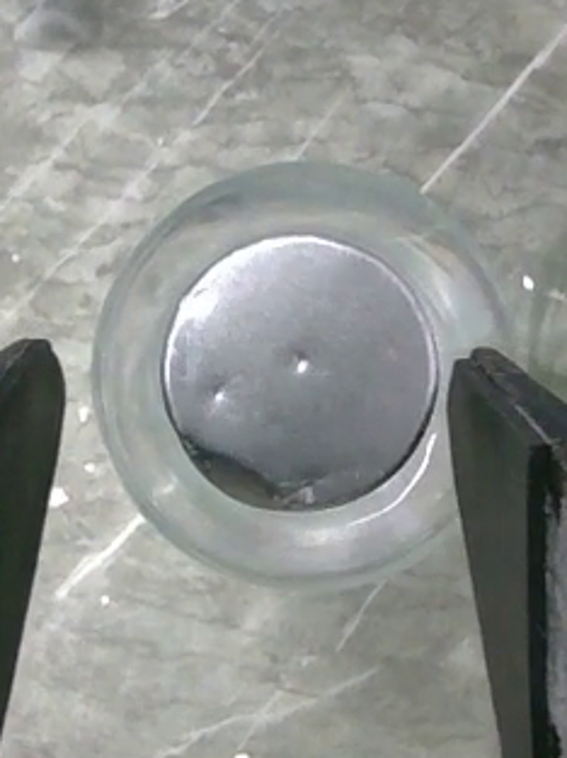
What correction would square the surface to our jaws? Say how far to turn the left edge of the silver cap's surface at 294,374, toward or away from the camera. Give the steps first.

Normal (right, down, forward): x=0.00, y=0.03, z=-1.00
Line between the fingertips: x=1.00, y=0.00, z=-0.02
Result: turn it 1 deg away from the camera

